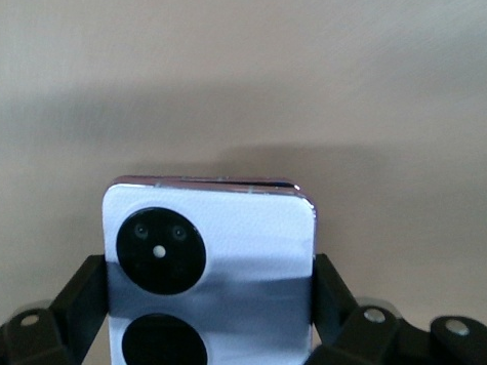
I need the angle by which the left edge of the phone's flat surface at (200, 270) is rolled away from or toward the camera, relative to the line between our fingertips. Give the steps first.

Normal (right, down, forward): x=-0.08, y=0.33, z=-0.94
Line between the fingertips: x=1.00, y=-0.02, z=0.03
Result: 6 deg away

